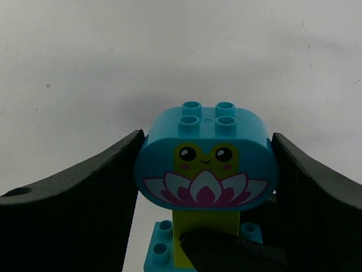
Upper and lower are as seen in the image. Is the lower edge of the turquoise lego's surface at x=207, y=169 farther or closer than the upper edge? farther
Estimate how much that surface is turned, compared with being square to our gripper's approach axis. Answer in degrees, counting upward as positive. 28
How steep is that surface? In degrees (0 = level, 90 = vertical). 34°
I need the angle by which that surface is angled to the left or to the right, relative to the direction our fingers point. right by 2°
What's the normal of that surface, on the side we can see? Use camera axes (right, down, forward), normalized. (-0.10, 0.48, -0.87)
